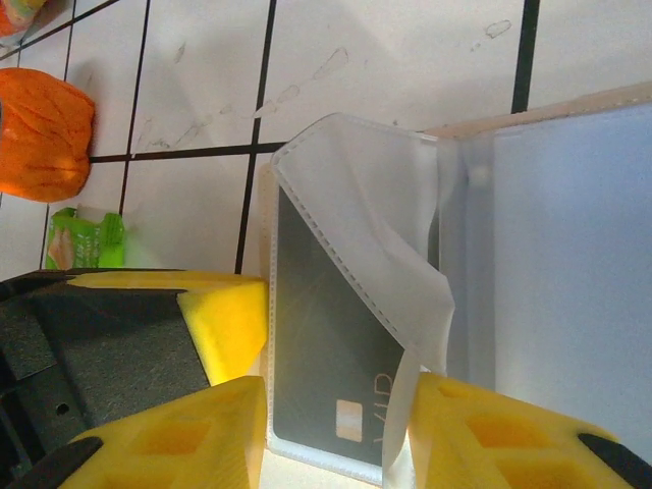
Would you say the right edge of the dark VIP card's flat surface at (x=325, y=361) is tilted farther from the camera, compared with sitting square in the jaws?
No
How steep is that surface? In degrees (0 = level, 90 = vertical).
3 degrees
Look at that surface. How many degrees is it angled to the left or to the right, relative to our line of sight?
To the left by 37 degrees
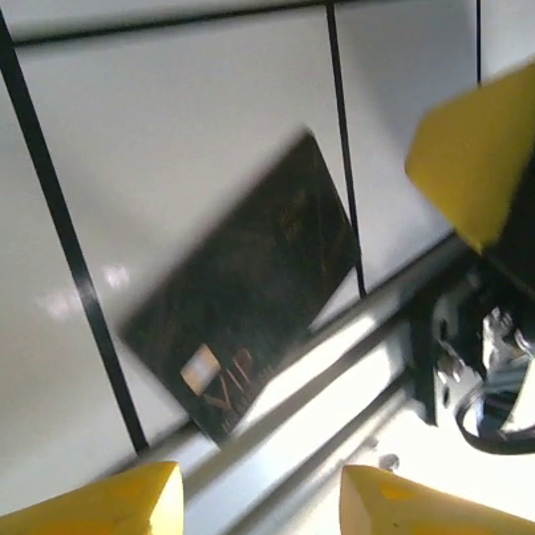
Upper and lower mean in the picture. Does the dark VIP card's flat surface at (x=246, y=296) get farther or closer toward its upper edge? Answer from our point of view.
Closer
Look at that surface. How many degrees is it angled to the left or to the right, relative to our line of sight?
To the right by 44 degrees
